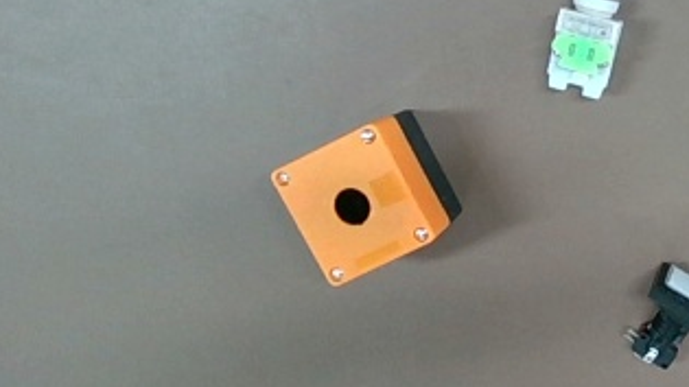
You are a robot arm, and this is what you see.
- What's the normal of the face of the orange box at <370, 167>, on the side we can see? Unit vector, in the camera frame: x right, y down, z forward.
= (-0.37, 0.23, -0.90)
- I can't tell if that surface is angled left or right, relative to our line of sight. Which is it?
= left
